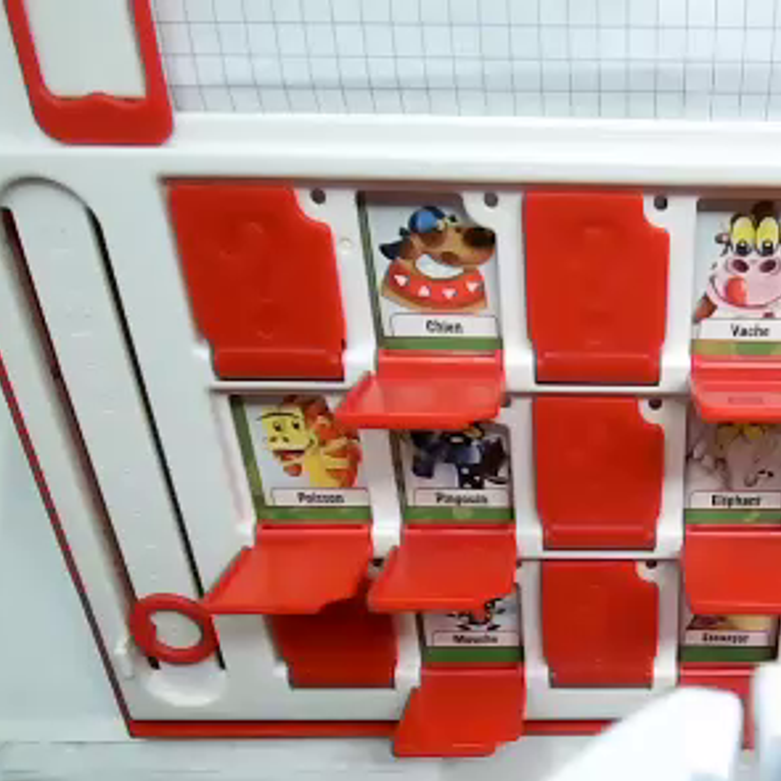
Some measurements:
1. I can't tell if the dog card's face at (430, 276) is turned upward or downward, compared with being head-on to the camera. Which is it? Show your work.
Normal (right, down, forward): x=-0.21, y=0.36, z=-0.91
Result: downward
